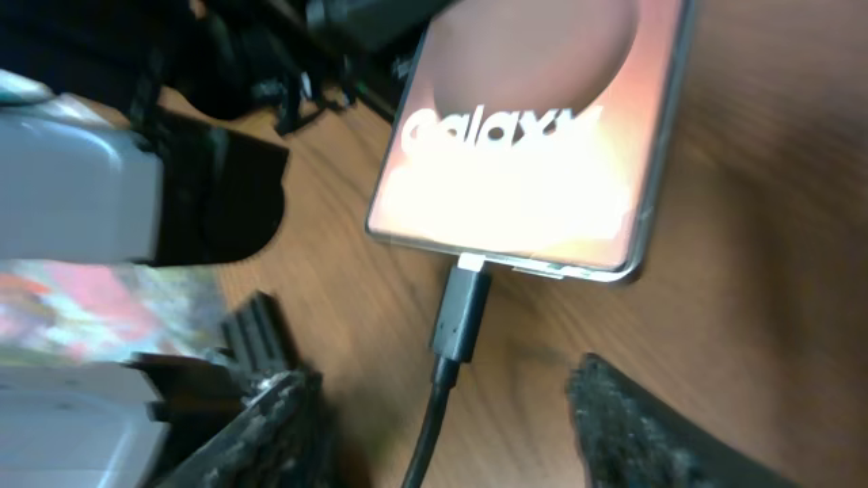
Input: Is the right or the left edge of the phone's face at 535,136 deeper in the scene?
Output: left
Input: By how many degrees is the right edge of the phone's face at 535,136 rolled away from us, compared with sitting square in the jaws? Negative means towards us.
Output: -35
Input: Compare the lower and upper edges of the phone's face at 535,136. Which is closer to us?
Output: lower
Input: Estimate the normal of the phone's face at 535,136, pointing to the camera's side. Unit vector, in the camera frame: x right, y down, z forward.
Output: x=-0.57, y=-0.28, z=-0.77
